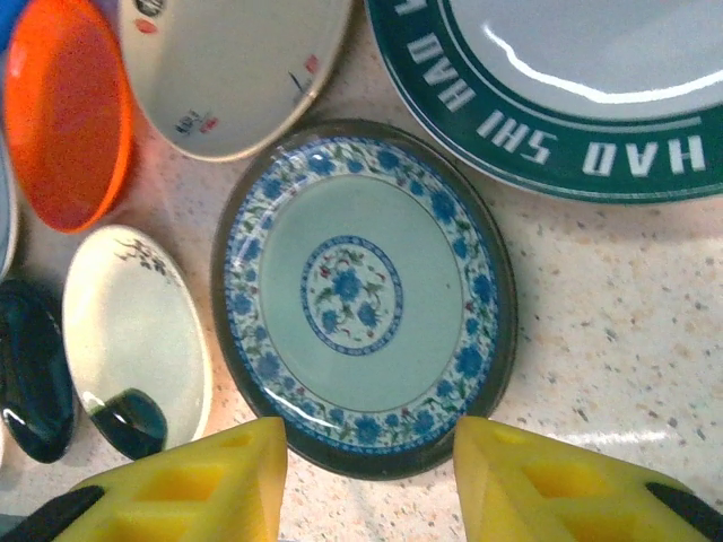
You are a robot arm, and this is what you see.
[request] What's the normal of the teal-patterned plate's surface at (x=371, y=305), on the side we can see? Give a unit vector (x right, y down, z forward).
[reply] (-0.53, 0.10, -0.84)
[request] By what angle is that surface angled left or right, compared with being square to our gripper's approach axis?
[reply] Left by 33°.
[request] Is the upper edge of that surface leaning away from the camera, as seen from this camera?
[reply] No.
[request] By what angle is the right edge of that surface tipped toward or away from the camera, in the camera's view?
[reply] Toward by 31°.
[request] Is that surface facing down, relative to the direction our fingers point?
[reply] No.
